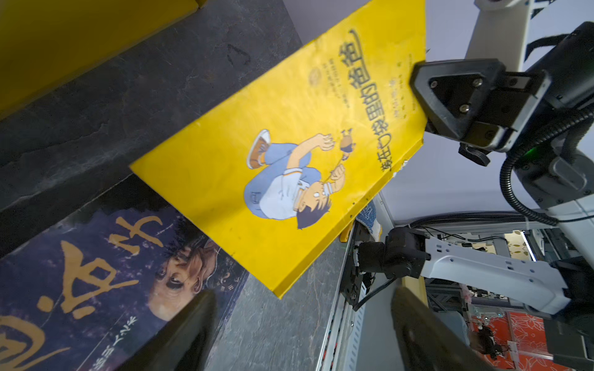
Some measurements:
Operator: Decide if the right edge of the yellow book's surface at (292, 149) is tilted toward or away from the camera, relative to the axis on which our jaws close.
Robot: Away from the camera
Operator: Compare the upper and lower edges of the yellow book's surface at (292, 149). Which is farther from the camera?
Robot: The lower edge
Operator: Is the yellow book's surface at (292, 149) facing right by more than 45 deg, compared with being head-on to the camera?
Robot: Nope
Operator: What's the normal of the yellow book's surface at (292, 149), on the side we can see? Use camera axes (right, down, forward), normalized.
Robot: (0.48, 0.37, -0.80)
